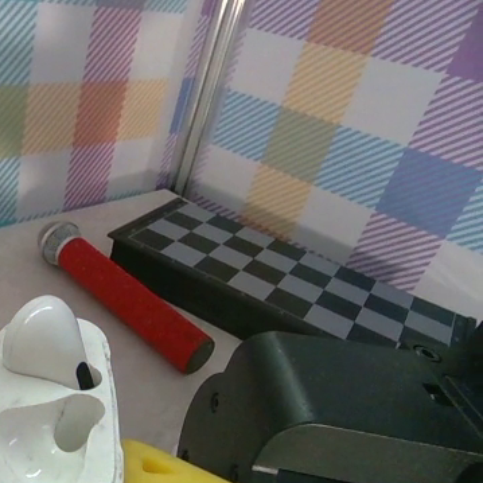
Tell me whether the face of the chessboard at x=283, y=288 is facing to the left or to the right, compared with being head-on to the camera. right
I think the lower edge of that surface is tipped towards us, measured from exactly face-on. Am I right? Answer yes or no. yes
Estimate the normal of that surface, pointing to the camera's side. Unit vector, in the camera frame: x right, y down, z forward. [0.31, -0.87, -0.39]
